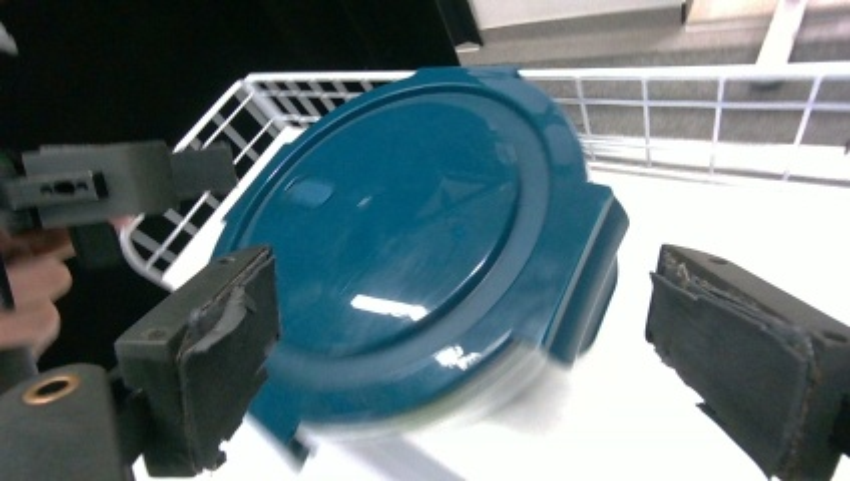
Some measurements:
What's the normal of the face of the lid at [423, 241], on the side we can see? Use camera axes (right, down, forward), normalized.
(-0.44, -0.53, -0.72)
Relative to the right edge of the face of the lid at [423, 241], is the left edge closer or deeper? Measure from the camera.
Deeper
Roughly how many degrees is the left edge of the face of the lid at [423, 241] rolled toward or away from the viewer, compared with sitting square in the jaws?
27 degrees away from the viewer
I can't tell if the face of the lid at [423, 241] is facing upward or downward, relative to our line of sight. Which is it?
Upward
